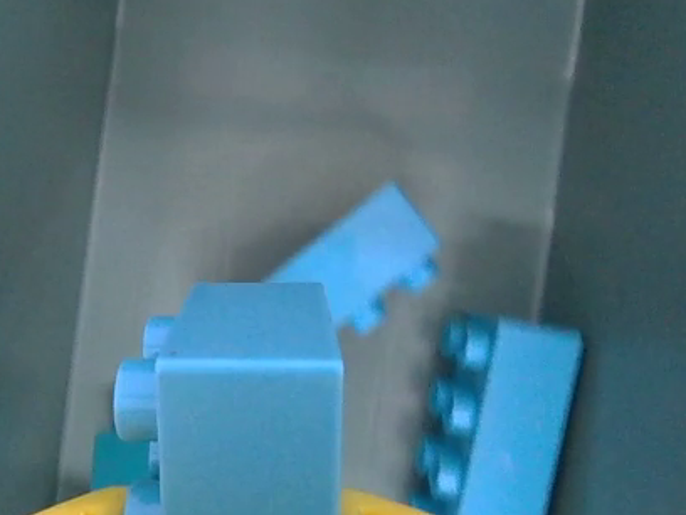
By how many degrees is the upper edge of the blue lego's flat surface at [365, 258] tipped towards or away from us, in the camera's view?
7° away.

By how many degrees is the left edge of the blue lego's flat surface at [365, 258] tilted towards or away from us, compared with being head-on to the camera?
4° towards.

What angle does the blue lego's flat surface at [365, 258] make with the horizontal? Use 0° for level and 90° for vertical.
6°.

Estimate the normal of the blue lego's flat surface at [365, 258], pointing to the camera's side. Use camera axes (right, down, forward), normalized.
x=0.04, y=-0.12, z=-0.99

